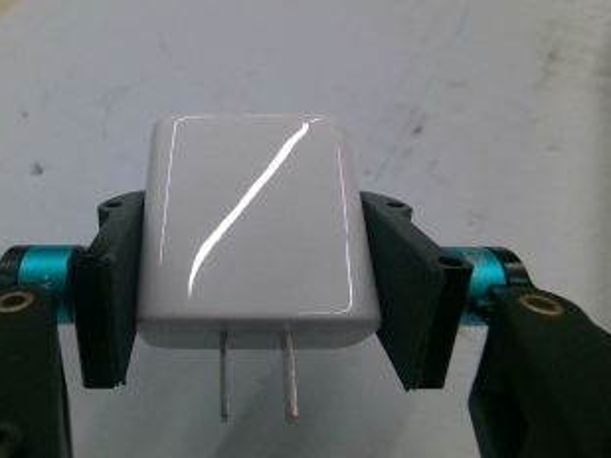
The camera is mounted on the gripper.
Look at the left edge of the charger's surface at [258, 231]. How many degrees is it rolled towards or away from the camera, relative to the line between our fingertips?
1° away

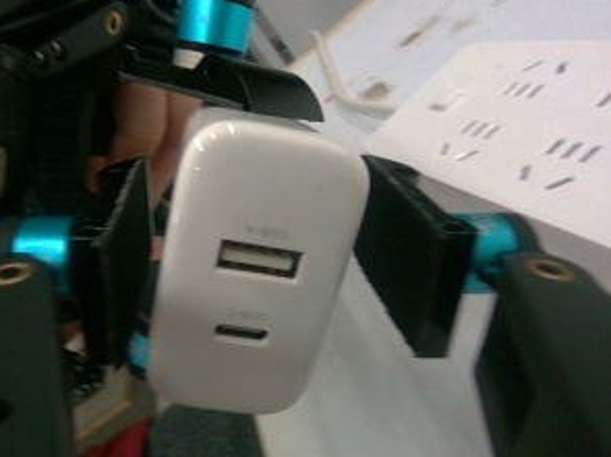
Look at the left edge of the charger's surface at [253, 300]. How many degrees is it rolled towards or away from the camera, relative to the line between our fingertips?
1° towards

